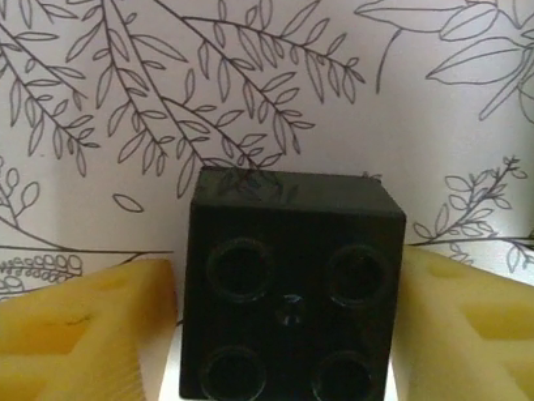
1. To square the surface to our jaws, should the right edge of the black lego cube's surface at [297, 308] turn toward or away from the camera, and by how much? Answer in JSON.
{"turn": "none", "degrees": 0}
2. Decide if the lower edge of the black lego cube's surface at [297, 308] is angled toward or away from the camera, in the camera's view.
away
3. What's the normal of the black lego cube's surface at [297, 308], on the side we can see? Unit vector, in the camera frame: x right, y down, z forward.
x=-0.02, y=0.29, z=-0.96
